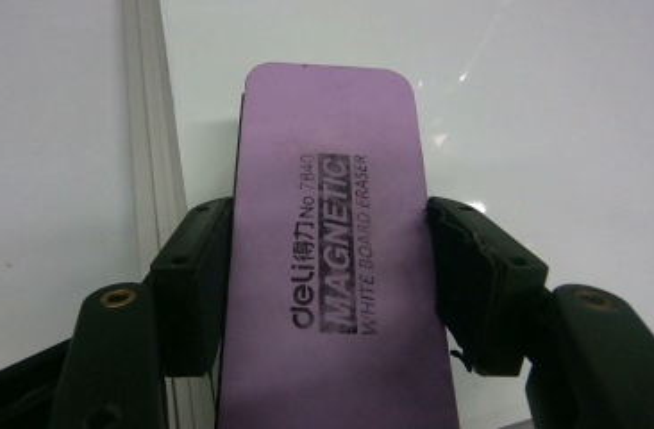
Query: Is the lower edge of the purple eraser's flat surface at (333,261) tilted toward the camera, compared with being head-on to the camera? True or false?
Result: true
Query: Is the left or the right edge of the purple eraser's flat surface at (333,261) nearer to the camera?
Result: left
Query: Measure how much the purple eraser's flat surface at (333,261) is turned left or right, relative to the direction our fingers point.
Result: right by 6°
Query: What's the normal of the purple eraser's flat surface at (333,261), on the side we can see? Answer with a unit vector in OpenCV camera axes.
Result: x=0.16, y=-0.37, z=-0.92
